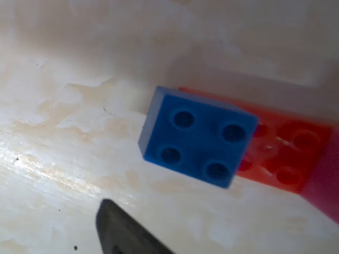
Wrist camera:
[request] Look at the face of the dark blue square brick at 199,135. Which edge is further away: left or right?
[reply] the right edge
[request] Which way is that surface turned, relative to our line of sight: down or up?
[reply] down
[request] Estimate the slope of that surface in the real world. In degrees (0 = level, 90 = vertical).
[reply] 6 deg
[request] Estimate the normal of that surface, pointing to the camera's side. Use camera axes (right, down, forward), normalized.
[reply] x=0.17, y=0.25, z=-0.95
